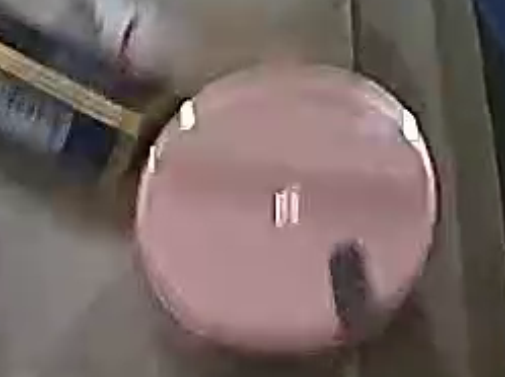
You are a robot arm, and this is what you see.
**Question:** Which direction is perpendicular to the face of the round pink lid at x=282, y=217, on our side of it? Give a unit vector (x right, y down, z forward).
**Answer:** x=0.04, y=-0.23, z=-0.97

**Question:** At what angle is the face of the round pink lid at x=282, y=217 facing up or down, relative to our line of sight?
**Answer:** 12° up.

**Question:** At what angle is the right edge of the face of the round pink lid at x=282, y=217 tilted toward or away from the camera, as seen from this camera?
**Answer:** 4° away.

